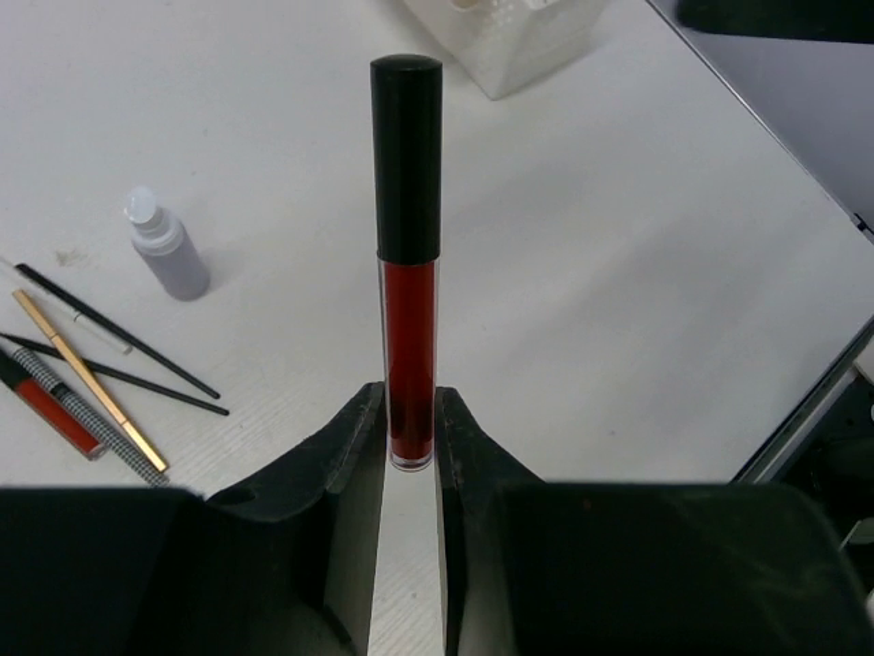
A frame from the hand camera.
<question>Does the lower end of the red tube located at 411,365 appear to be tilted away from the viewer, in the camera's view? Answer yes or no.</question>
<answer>yes</answer>
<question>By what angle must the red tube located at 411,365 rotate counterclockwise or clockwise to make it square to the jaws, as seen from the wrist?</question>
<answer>0 degrees</answer>
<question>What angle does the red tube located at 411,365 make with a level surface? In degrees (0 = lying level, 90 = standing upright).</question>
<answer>51 degrees</answer>
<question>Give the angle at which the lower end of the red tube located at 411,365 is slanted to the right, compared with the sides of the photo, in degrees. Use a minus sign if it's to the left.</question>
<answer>1</answer>
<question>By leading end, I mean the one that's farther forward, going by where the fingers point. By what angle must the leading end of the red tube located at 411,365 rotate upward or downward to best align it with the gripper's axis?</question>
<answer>turn it 75 degrees downward</answer>
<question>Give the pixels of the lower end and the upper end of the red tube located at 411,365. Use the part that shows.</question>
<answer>413,470 and 409,261</answer>
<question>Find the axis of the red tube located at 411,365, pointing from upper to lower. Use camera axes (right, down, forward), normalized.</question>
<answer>(-0.01, 0.82, 0.57)</answer>
